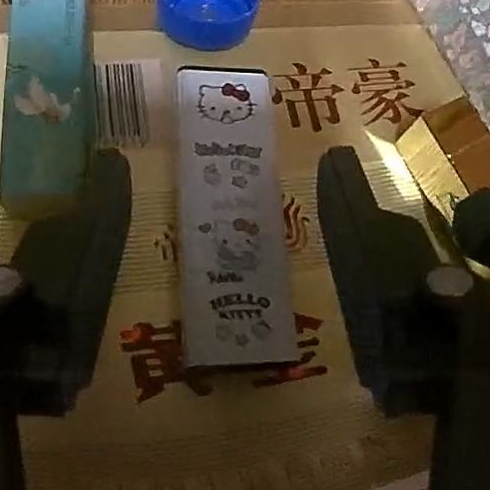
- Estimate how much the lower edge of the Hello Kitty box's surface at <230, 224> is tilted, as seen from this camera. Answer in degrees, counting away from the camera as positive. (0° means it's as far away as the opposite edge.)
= -19
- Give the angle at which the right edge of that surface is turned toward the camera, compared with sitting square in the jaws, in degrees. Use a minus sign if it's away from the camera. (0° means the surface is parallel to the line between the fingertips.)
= -11
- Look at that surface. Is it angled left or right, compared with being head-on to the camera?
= Right.
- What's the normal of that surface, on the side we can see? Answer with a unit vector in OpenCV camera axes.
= (0.23, -0.28, -0.93)
